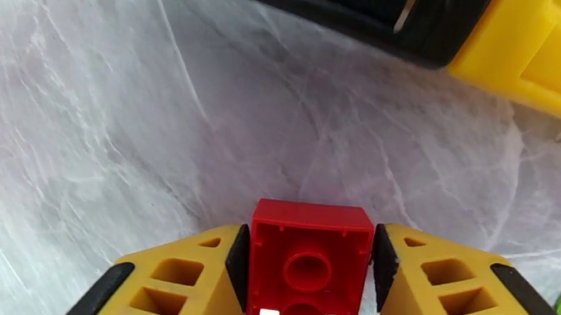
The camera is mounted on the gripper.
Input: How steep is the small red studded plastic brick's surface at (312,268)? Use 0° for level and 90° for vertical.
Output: 1°
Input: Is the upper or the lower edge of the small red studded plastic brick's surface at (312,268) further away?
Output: lower
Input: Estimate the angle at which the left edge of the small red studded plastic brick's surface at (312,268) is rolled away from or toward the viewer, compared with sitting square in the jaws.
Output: toward by 1°
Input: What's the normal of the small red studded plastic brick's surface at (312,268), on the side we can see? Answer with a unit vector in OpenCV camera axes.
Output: x=-0.07, y=0.19, z=-0.98
